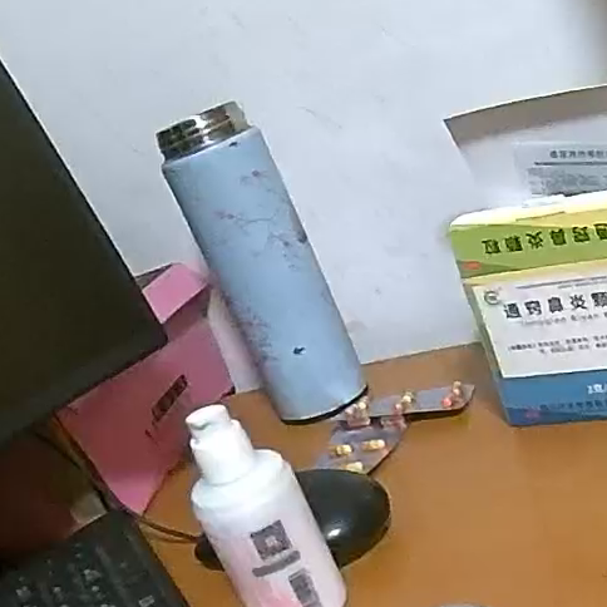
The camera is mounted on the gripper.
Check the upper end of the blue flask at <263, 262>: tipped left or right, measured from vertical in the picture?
Left
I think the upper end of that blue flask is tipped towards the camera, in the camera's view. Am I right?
Yes
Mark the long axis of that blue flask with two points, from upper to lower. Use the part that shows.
<194, 115> and <329, 413>
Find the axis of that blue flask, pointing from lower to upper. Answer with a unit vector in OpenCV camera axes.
[-0.37, -0.89, -0.25]
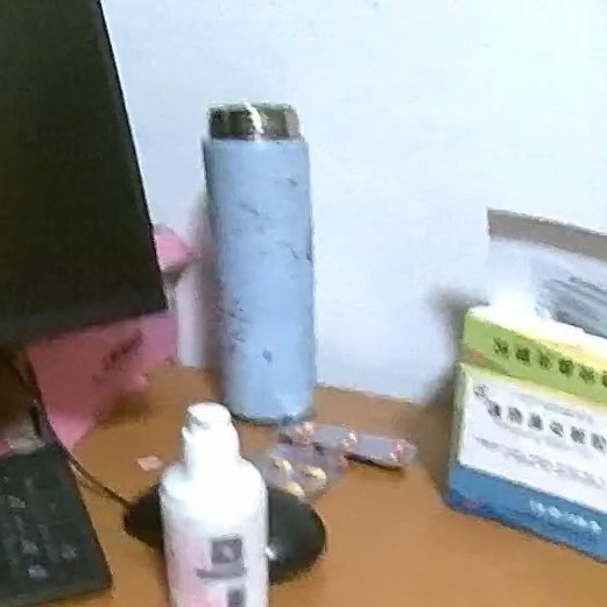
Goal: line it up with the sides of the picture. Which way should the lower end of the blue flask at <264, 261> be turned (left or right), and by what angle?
Turn it left by 3 degrees
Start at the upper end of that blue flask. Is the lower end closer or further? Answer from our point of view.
Further
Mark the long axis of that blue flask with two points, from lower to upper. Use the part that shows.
<271, 421> and <252, 104>
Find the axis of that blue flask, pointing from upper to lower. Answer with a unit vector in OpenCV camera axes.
[0.00, 0.96, 0.30]
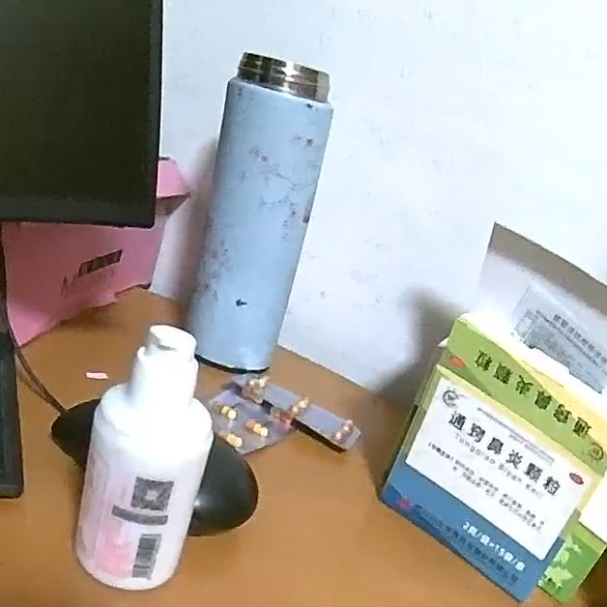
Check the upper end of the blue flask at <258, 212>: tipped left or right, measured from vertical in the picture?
Right
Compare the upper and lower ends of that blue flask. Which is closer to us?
Upper
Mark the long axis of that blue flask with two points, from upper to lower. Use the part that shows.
<287, 60> and <223, 367>
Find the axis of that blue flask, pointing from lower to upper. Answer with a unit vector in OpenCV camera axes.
[0.29, -0.91, -0.30]
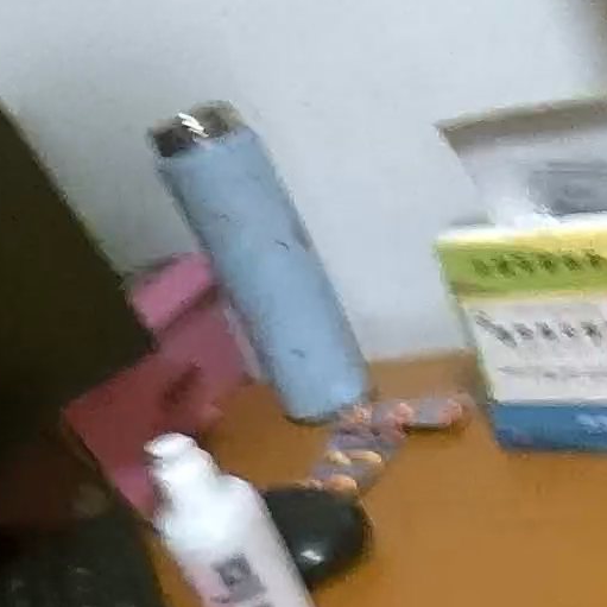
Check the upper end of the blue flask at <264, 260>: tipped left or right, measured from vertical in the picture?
Left
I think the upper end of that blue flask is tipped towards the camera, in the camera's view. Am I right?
Yes
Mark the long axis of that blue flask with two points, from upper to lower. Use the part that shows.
<184, 112> and <336, 414>
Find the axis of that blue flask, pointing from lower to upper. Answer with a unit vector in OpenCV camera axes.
[-0.38, -0.88, -0.28]
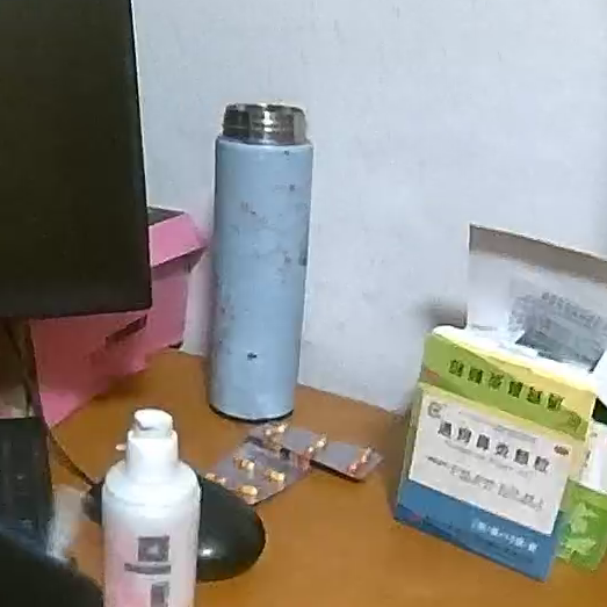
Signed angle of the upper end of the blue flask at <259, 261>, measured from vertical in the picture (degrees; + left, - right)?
-3
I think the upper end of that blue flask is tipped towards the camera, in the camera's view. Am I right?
Yes
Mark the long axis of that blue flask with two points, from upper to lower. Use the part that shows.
<264, 103> and <250, 420>
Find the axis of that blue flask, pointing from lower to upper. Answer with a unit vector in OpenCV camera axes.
[0.08, -0.94, -0.33]
